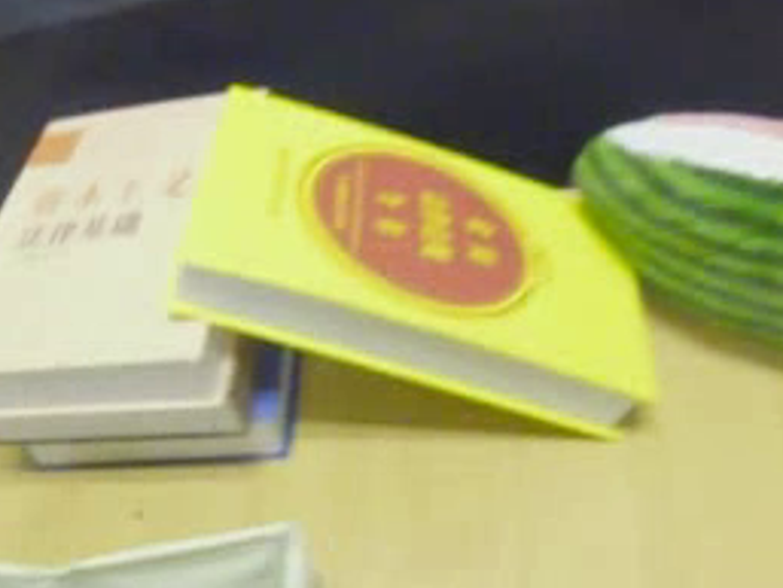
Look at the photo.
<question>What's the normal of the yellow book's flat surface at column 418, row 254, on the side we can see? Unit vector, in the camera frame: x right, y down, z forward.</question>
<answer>x=0.38, y=-0.67, z=-0.64</answer>
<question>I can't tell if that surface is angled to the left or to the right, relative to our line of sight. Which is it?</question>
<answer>Right.</answer>
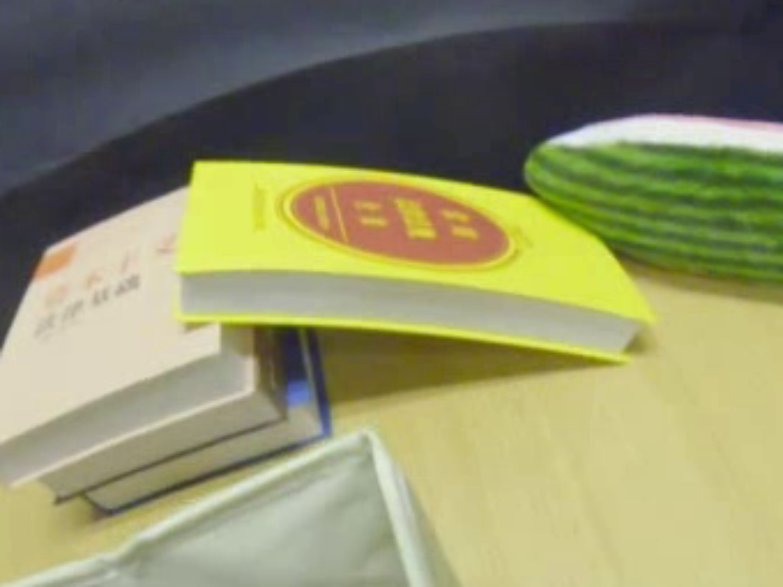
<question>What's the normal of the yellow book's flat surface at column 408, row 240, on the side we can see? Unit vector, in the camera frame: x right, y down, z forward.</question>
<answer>x=0.24, y=-0.82, z=-0.52</answer>
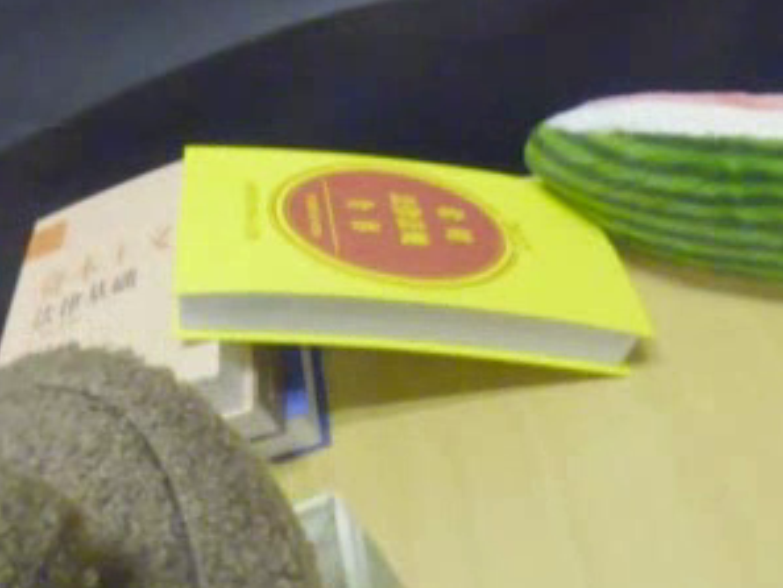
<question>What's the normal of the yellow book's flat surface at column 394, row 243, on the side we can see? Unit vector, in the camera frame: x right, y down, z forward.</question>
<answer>x=0.21, y=-0.76, z=-0.61</answer>
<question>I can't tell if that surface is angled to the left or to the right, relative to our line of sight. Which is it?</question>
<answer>Right.</answer>
